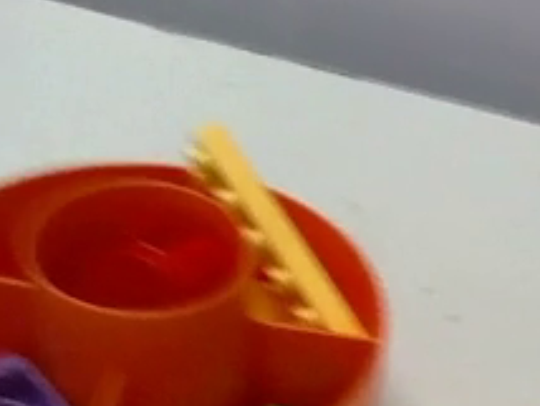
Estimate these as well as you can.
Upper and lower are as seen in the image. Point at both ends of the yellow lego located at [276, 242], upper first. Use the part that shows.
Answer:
[197, 132] and [349, 344]
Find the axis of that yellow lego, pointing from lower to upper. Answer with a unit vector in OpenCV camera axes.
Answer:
(-0.52, -0.76, 0.39)
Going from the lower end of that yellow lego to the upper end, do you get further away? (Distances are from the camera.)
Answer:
Yes
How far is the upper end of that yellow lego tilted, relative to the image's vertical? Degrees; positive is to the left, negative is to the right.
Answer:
36
